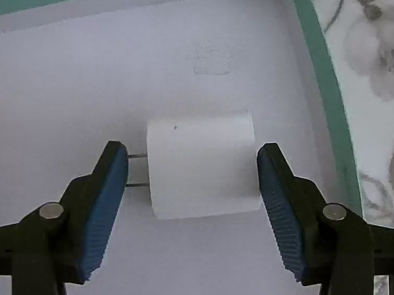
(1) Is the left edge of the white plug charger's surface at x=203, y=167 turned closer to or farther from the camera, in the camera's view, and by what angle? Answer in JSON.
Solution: {"direction": "closer", "degrees": 1}
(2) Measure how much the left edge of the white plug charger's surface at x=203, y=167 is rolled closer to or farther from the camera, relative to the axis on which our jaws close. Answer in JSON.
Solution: {"direction": "farther", "degrees": 2}
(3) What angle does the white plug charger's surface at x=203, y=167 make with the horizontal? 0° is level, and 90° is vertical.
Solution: 2 degrees.
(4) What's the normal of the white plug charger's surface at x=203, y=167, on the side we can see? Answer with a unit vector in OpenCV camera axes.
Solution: [0.00, -0.05, -1.00]
